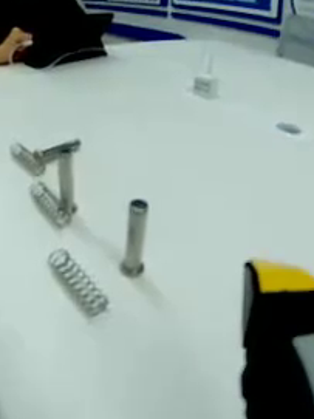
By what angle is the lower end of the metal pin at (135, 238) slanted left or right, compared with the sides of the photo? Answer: left by 6 degrees
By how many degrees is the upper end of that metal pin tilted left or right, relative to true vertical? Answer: 0 degrees
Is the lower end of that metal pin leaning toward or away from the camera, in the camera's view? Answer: away from the camera
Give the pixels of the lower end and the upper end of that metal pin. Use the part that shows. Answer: (131, 276) and (139, 199)
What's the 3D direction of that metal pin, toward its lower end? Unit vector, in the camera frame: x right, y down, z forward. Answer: x=-0.10, y=0.79, z=0.61
